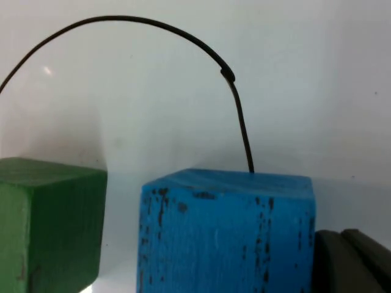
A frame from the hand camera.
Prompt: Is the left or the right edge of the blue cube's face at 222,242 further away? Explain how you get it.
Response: Normal (right, down, forward): x=-0.24, y=-0.02, z=-0.97
Result: Left

